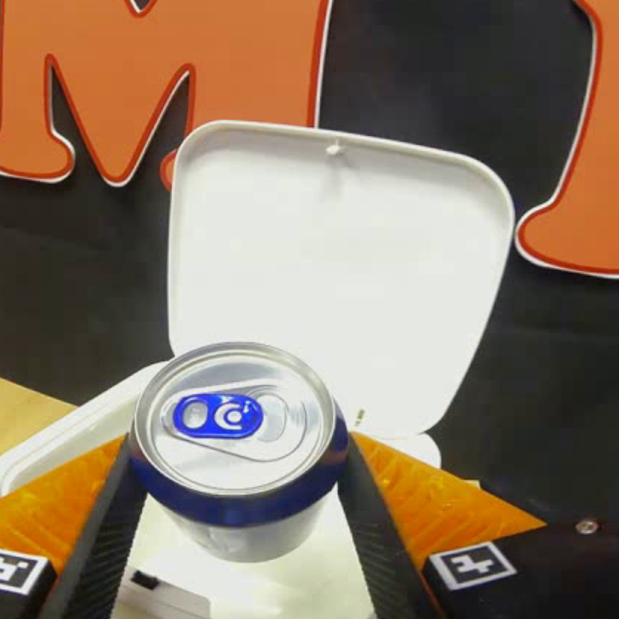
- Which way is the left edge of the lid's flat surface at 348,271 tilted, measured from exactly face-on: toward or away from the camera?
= Away
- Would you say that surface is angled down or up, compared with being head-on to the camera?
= Down
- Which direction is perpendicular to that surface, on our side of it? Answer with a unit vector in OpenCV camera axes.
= (-0.35, 0.40, -0.85)
